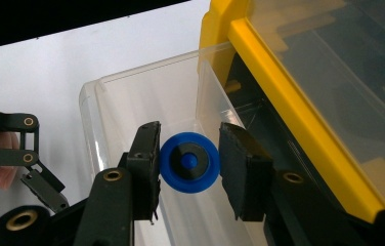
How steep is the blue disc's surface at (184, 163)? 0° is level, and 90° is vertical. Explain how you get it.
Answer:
Normal (right, down, forward): (0.09, -0.36, -0.93)
Up: (0.09, -0.48, -0.87)
Result: 8°
